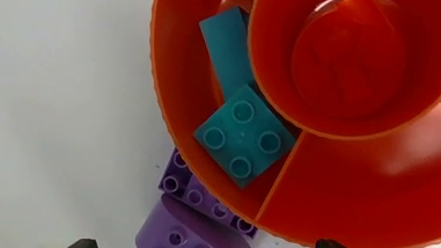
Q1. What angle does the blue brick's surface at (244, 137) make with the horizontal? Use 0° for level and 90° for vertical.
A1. 3 deg

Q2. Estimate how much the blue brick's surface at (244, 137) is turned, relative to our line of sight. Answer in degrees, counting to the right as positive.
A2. -9

